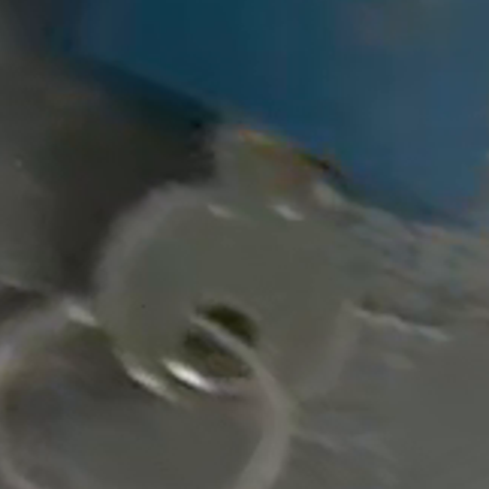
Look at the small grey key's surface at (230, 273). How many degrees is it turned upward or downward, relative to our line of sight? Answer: Downward by 7°
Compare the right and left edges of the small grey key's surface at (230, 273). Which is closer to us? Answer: The left edge
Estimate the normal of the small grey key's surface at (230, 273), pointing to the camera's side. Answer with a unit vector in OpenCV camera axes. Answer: (0.39, 0.10, -0.92)
